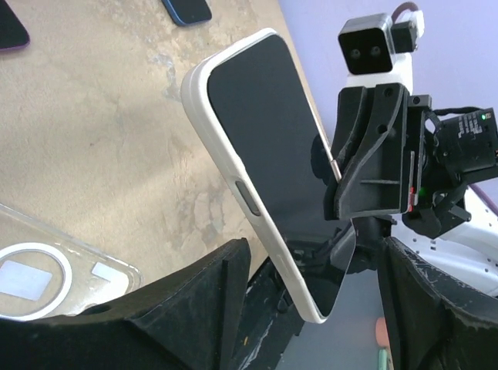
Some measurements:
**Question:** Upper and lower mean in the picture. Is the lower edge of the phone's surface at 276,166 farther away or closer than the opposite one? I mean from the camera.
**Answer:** closer

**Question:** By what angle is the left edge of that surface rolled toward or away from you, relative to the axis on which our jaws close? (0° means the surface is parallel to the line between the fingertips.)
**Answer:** 64° toward

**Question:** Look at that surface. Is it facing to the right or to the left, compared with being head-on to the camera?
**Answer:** right

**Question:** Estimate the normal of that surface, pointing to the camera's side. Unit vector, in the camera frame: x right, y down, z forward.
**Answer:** (0.77, -0.09, -0.63)

